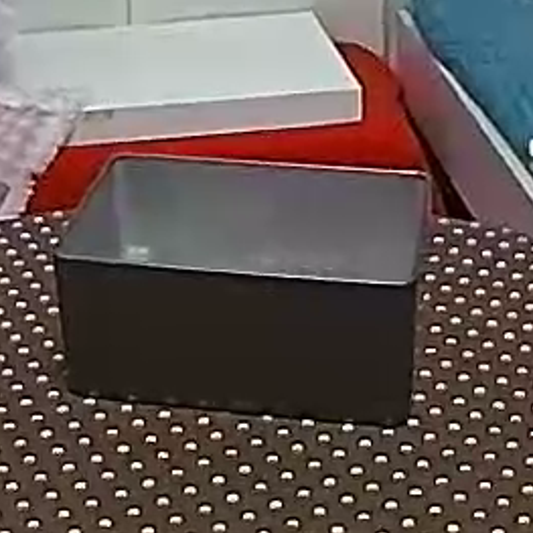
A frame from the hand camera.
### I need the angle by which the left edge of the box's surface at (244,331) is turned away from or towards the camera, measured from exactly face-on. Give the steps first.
Normal (right, down, forward): [-0.17, 0.51, -0.84]
Result: away from the camera by 13 degrees

